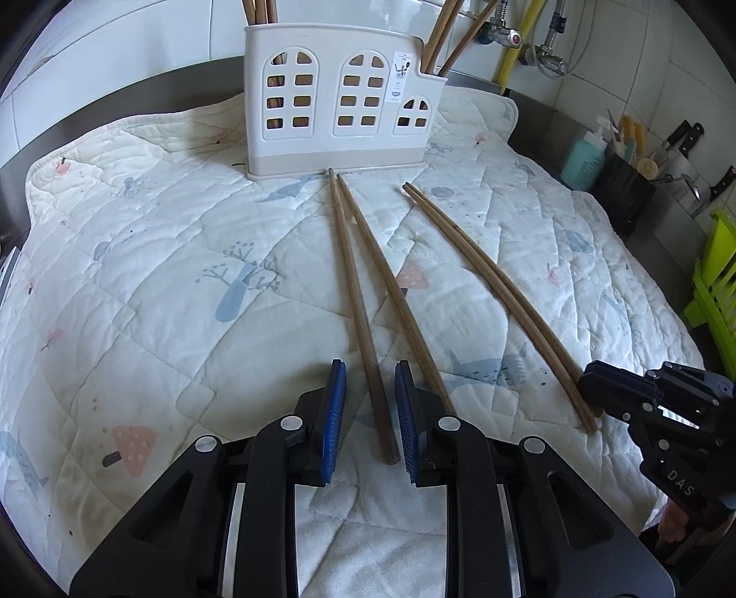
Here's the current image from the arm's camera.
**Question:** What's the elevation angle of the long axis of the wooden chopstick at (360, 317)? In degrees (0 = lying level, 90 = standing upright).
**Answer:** 0°

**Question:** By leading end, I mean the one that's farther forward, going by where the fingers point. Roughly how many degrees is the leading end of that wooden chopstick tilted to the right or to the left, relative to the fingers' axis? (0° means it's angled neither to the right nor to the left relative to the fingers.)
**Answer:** 14° to the left

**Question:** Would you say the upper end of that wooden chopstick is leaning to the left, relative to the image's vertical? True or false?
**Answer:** true

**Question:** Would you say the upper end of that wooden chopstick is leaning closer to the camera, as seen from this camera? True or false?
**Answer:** false

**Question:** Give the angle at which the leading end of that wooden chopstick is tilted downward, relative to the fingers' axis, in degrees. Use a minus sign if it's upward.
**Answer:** -38

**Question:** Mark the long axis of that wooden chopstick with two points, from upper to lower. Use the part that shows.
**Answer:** (330, 168) and (393, 464)

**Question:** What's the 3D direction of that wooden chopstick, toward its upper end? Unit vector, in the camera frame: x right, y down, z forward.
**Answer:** [-0.19, -0.79, 0.59]

